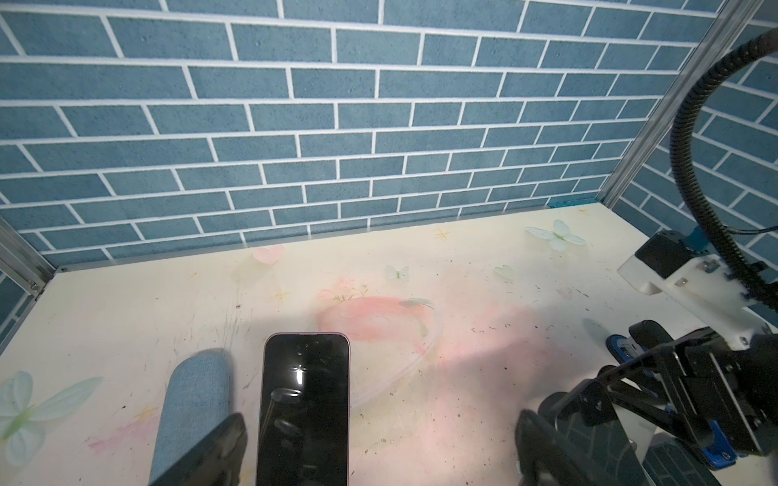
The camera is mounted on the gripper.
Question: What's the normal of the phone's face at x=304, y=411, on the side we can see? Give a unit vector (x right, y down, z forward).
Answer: (0.15, -0.27, -0.95)

